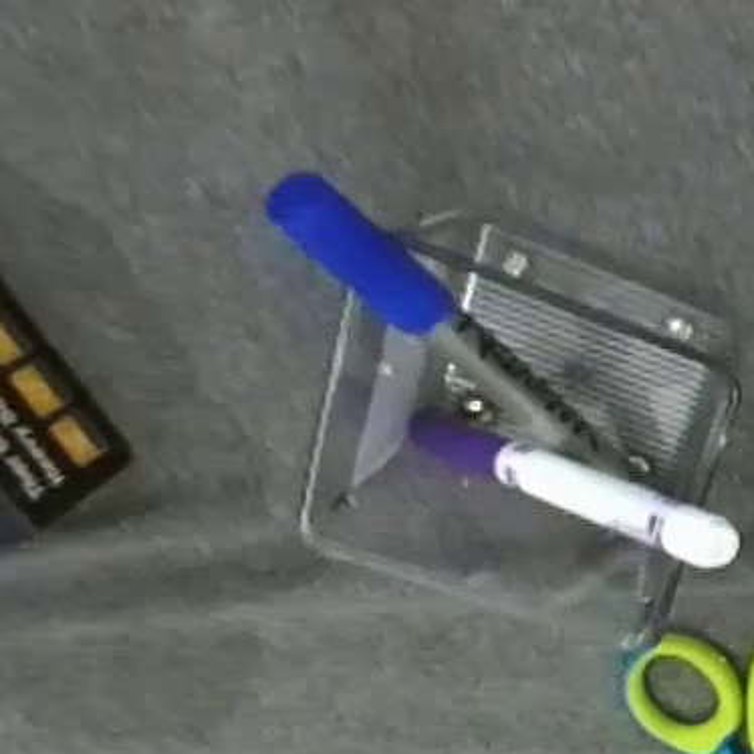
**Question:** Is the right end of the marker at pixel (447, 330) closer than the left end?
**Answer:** no

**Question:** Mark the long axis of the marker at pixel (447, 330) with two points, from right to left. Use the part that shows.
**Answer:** (596, 462) and (279, 182)

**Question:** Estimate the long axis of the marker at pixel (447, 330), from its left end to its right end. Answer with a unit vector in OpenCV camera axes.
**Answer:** x=0.58, y=0.51, z=0.64

